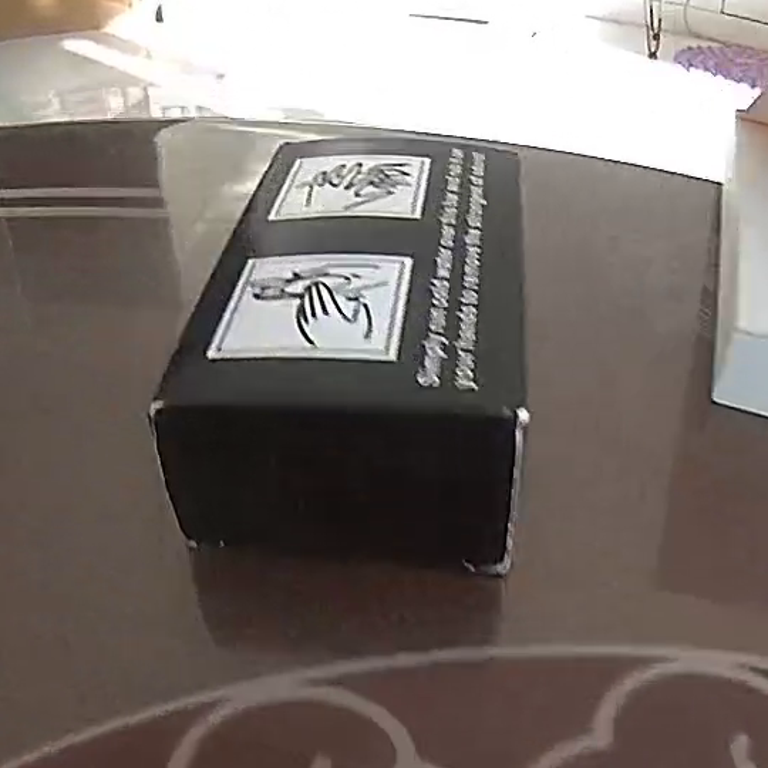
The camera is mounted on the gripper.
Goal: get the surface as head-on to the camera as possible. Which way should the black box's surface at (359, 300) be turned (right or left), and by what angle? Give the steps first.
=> Normal (right, down, forward): x=-0.01, y=-0.78, z=-0.63
Result: turn it right by 3 deg
